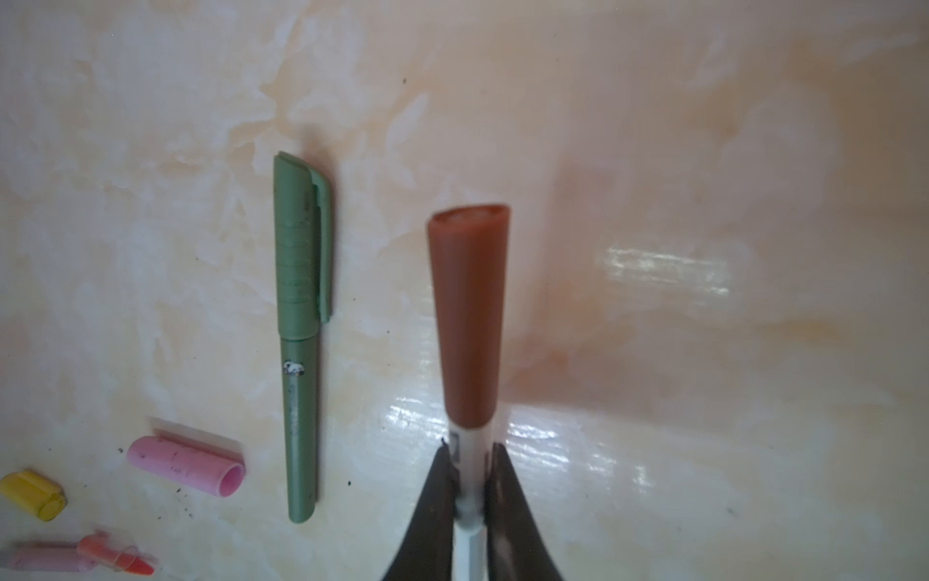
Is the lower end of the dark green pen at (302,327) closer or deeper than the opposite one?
deeper
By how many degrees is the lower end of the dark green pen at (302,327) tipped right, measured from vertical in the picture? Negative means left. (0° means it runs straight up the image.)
-1
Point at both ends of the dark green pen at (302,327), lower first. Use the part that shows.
(298,523) and (306,155)
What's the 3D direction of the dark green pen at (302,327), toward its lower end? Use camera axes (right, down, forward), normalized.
[-0.14, 0.95, 0.29]
